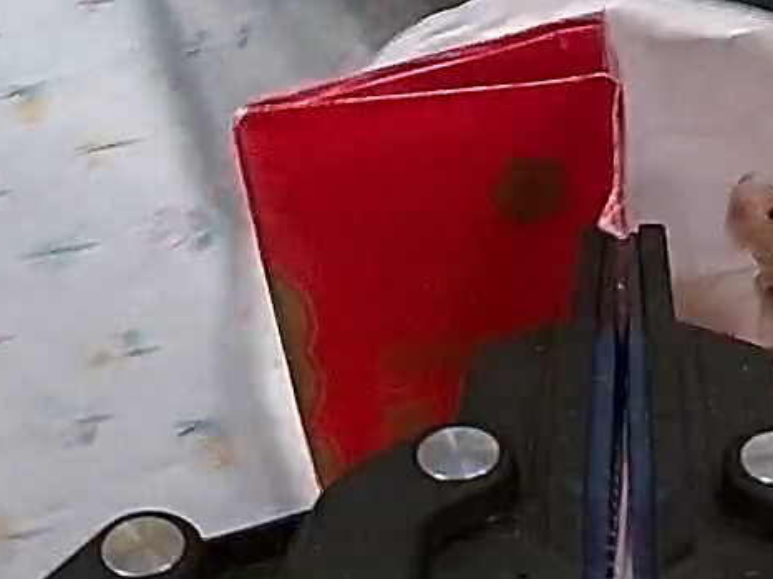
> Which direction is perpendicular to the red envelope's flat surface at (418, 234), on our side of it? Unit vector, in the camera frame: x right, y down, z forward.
(-0.13, 0.44, -0.89)
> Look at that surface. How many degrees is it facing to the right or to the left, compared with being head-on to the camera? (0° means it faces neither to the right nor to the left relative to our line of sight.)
To the left by 6°.
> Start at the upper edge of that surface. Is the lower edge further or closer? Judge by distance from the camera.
Further.
